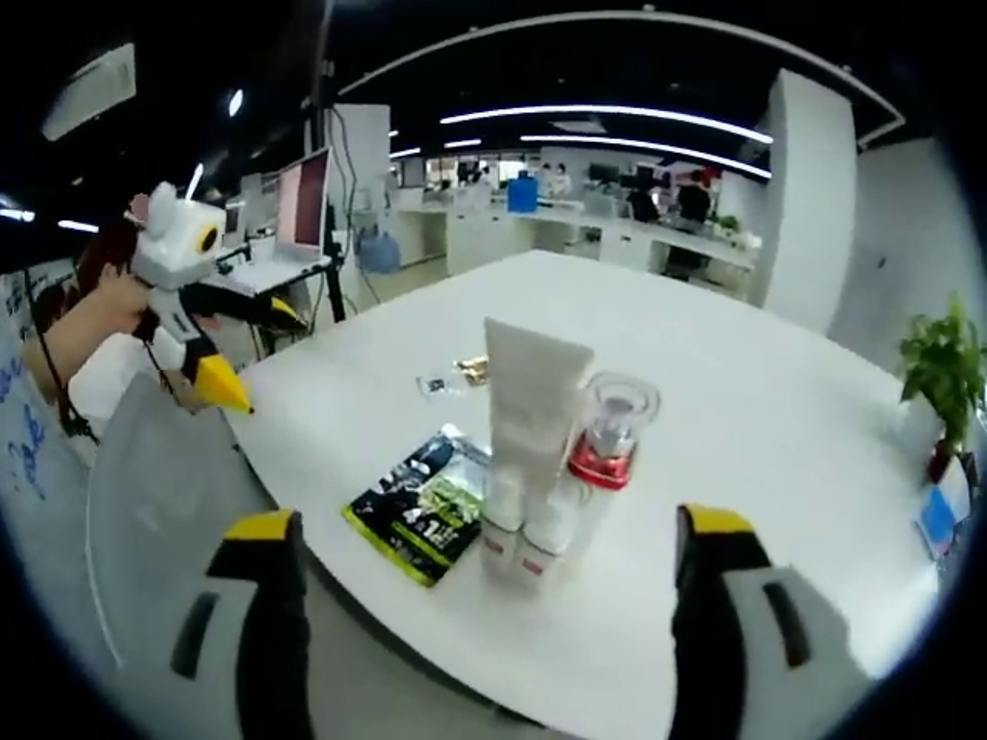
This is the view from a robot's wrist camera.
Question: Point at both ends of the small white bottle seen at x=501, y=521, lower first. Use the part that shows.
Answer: x=494, y=574 and x=506, y=467

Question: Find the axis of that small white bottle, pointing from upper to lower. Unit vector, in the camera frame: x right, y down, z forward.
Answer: (-0.04, 0.89, 0.45)

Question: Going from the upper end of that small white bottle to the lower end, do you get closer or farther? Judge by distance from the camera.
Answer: Farther

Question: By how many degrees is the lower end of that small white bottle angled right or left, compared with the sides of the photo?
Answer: Left by 7 deg

